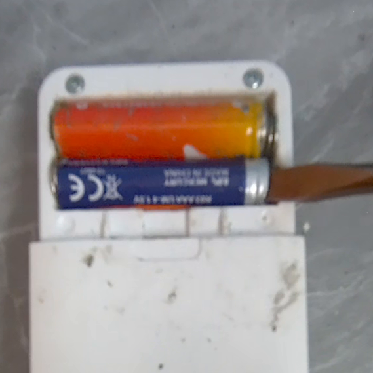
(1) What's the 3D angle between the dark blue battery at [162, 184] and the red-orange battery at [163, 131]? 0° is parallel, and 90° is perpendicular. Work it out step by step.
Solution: Ends: left [55, 186]; right [268, 182]
Axis, right to left (right, down, forward): x=-1.00, y=0.01, z=0.01
Other ends: right [273, 131]; left [52, 130]
Other axis, left to right: x=1.00, y=0.01, z=-0.01
Result: 2 deg.
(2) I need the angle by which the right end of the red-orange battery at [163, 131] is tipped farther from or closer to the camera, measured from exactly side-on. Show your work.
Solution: Ends: right [273, 131]; left [52, 130]
Axis, left to right (right, down, forward): x=1.00, y=0.01, z=-0.01
Result: 3 deg closer.
